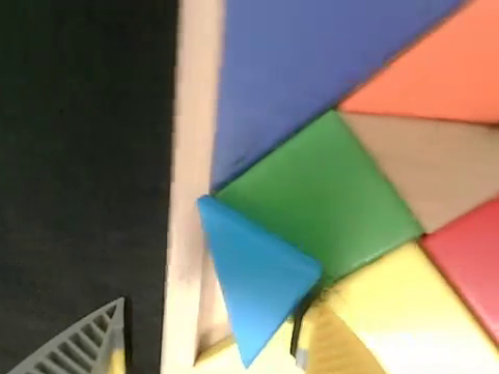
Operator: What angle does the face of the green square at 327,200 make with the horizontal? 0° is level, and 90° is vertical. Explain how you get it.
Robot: Normal (right, down, forward): x=-0.22, y=0.17, z=-0.96
Up: x=-0.21, y=0.18, z=-0.96
Result: 0 deg
